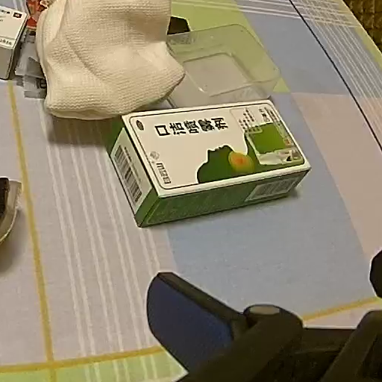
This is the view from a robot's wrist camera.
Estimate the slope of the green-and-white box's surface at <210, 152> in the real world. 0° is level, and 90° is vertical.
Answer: 1°
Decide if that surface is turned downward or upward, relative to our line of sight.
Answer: up
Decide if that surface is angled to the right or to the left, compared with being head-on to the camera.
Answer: right
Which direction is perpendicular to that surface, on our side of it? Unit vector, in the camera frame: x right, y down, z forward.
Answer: [0.41, -0.54, -0.74]
